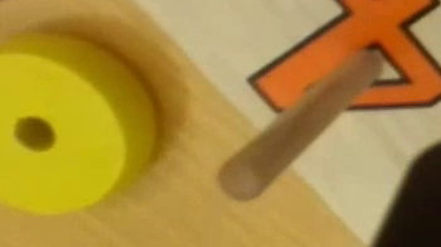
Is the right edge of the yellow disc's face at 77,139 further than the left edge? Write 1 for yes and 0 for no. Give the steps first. Normal (right, down, forward): [-0.48, 0.45, -0.75]
Result: 0
